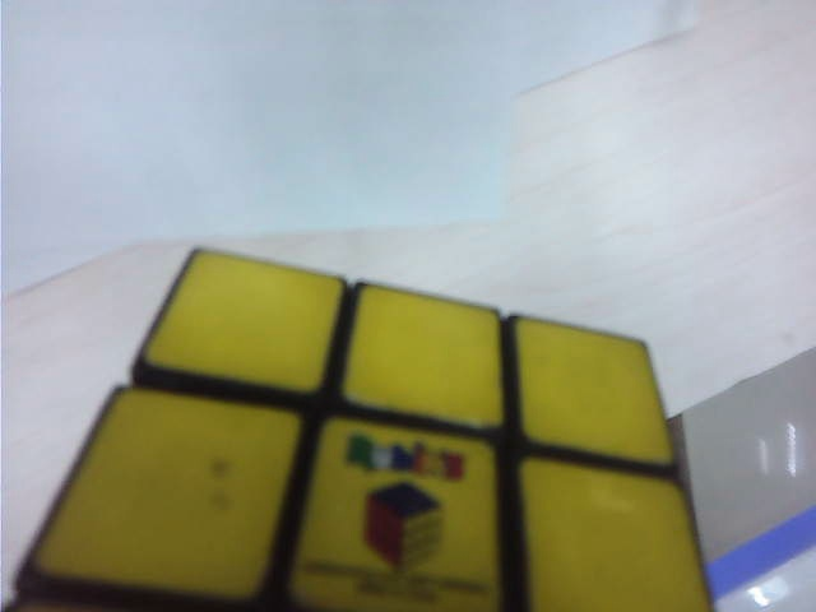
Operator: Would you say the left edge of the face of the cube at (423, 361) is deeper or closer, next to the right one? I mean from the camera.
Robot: Closer
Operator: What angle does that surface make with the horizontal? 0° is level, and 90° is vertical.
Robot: 67 degrees
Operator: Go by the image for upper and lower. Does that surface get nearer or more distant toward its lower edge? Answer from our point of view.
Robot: Nearer
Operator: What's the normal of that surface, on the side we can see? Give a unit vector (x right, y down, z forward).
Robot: [0.21, -0.70, -0.68]
